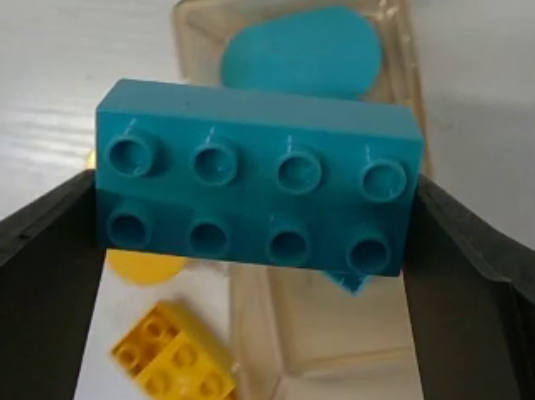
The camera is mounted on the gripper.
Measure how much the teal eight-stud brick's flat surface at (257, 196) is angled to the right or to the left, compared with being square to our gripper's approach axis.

1 degree to the left

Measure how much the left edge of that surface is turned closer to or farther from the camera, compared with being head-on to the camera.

3 degrees farther from the camera

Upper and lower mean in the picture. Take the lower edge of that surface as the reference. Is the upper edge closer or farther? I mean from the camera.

closer

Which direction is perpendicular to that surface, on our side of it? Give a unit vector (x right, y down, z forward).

x=-0.04, y=0.45, z=-0.89

